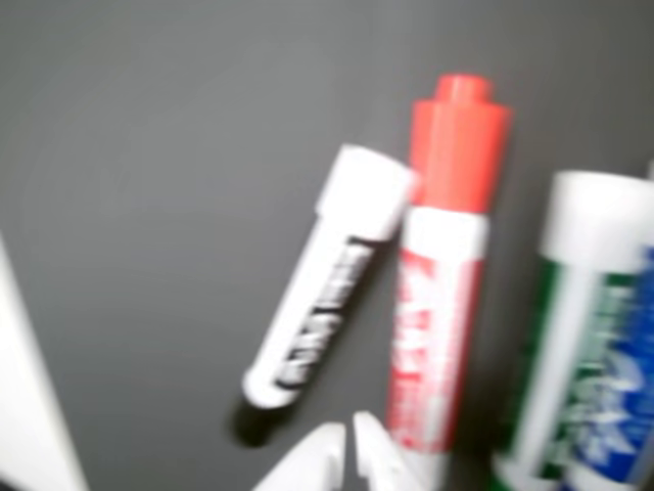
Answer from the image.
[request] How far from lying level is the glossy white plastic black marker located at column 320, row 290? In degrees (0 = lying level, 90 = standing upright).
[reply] 2 degrees
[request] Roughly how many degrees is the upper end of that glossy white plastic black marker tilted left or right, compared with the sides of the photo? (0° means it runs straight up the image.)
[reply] 25 degrees right
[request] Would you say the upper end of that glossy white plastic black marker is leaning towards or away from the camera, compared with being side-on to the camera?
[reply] towards
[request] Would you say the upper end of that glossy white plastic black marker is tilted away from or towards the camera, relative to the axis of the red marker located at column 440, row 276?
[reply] towards
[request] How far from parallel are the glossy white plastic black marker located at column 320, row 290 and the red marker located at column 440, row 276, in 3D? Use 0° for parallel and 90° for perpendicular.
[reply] 22 degrees
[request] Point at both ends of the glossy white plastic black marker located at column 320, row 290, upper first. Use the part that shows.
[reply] column 384, row 155 and column 250, row 440
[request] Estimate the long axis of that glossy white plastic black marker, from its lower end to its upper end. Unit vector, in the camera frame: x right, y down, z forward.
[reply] (0.38, -0.84, -0.39)
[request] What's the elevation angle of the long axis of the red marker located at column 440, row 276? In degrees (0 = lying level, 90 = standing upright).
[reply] 4 degrees
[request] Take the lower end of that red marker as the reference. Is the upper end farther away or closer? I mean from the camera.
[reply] closer
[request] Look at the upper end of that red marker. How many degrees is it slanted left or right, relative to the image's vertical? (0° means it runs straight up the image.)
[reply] 8 degrees right
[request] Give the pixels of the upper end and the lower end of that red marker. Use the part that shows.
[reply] column 469, row 74 and column 412, row 484
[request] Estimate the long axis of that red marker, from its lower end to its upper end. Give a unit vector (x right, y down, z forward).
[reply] (0.04, -0.96, -0.26)
